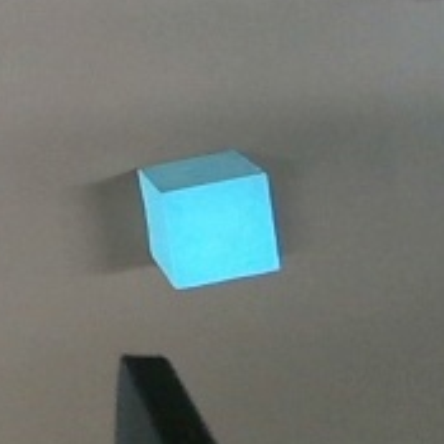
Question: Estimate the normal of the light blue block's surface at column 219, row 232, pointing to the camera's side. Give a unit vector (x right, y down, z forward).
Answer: (0.31, 0.29, -0.91)

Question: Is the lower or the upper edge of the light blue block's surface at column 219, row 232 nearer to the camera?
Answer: The upper edge.

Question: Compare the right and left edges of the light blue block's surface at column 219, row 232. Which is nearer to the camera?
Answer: The left edge.

